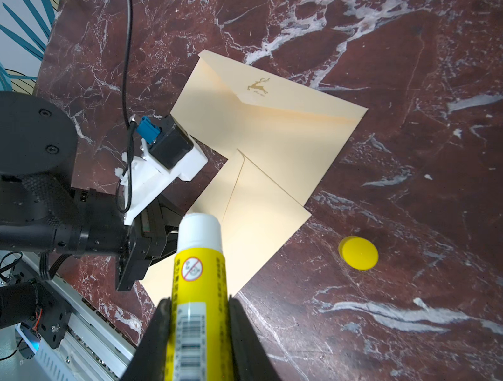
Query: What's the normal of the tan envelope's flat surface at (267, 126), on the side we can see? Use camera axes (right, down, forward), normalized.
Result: [-0.23, -0.11, -0.97]
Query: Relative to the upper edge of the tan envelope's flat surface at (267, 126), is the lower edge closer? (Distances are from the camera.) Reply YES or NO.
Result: YES
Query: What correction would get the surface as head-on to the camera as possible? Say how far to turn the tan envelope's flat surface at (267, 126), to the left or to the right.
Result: turn it 11 deg right
